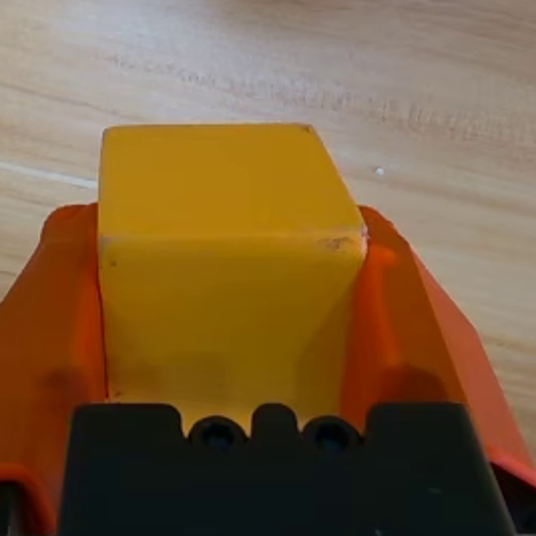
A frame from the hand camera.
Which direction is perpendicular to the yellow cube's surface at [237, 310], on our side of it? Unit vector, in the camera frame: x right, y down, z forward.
x=0.11, y=0.54, z=-0.83
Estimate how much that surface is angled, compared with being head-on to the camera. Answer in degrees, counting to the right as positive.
6
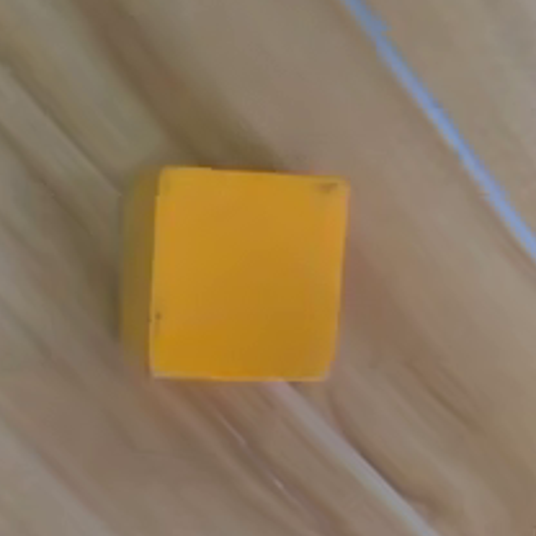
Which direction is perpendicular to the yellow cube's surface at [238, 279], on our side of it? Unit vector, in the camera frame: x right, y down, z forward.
x=0.28, y=0.06, z=-0.96
